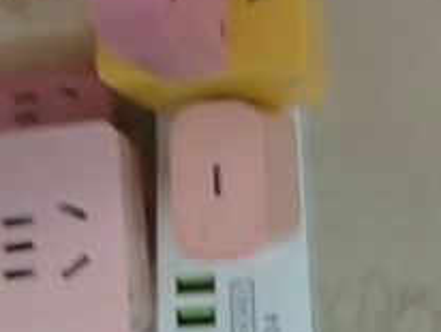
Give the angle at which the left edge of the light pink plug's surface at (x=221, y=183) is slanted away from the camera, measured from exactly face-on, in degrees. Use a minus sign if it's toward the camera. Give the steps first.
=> Normal (right, down, forward): [-0.27, 0.03, -0.96]
Result: 15
